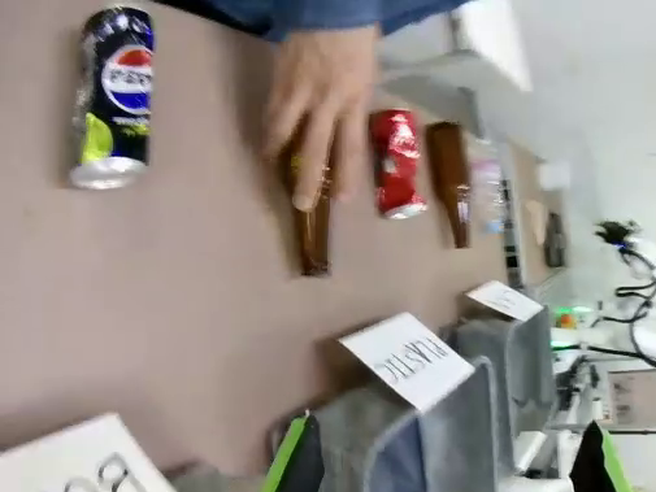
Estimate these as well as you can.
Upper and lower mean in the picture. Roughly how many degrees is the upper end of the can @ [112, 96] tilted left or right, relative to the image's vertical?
4 degrees right
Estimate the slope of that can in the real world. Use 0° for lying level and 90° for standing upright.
1 degree
